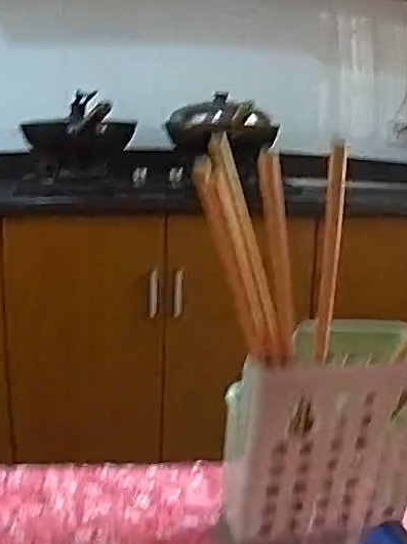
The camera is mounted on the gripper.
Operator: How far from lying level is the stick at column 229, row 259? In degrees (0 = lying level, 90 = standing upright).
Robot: 60°
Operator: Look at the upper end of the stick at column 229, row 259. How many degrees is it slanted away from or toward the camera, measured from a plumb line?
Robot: toward the camera by 26°
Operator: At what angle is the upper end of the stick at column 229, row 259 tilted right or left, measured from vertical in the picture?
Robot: left by 16°
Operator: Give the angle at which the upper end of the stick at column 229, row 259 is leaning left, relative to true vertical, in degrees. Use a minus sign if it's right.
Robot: 18
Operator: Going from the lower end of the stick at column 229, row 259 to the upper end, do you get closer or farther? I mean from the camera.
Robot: closer
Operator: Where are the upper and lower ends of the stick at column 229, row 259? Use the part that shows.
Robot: column 199, row 159 and column 257, row 359
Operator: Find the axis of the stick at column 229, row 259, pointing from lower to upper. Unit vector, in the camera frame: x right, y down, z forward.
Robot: x=-0.25, y=-0.78, z=-0.57
